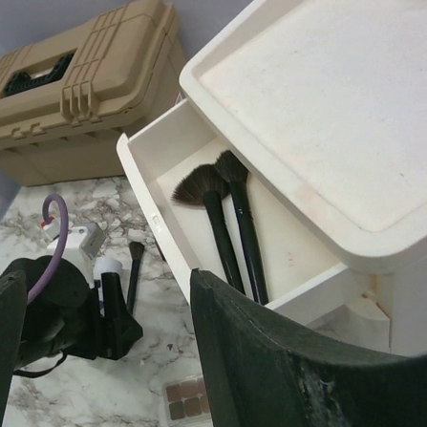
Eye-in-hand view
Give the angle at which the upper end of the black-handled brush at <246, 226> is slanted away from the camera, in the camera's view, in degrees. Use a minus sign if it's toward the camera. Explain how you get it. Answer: Ends: upper <229, 149>; lower <262, 304>
Axis, lower to upper (right, down, forward): x=-0.13, y=-0.81, z=0.57
Result: 33
